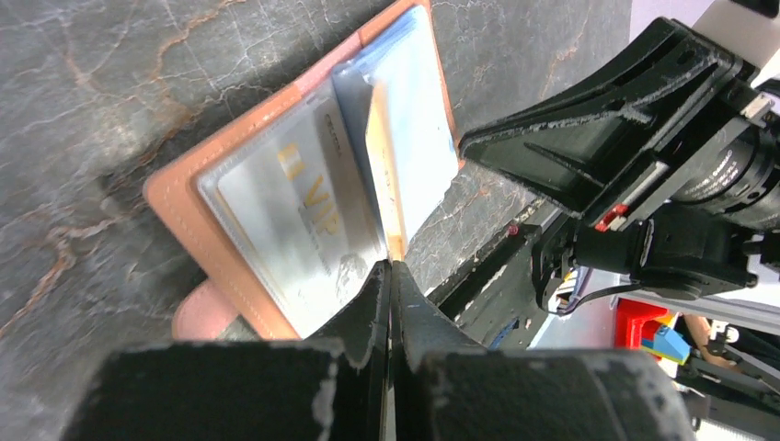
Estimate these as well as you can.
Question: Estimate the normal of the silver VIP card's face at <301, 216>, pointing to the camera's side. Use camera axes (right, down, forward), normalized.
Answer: [0.77, 0.16, -0.62]

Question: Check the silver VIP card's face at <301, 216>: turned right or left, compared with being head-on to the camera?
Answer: right

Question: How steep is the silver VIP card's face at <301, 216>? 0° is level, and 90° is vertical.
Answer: 2 degrees

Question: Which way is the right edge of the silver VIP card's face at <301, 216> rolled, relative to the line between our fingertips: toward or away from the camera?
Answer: away from the camera

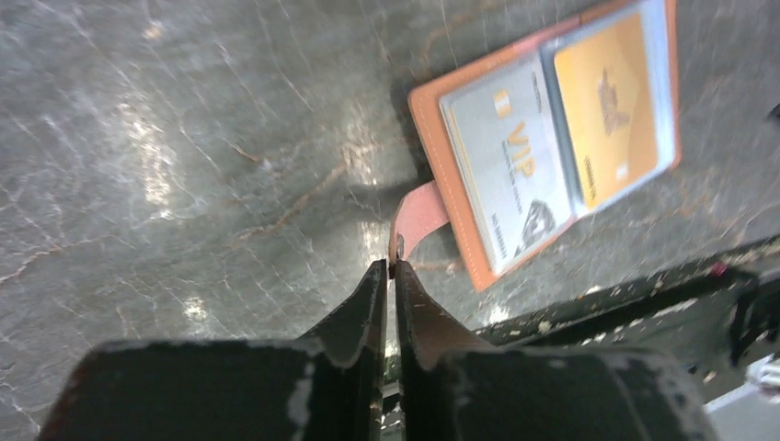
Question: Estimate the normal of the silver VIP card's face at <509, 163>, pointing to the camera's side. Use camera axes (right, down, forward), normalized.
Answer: [0.36, 0.24, -0.90]

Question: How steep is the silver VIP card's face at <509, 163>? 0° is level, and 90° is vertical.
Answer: 2 degrees

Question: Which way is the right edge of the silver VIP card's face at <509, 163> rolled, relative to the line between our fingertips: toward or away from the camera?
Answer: away from the camera

